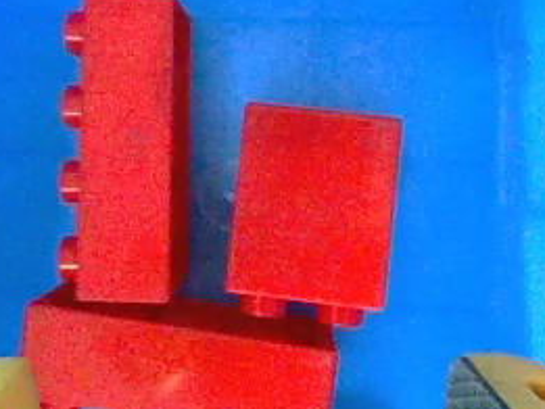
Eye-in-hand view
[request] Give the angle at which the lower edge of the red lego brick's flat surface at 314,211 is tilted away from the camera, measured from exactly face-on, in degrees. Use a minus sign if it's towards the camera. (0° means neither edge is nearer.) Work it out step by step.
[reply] Normal (right, down, forward): (-0.03, 0.05, -1.00)
Result: 3
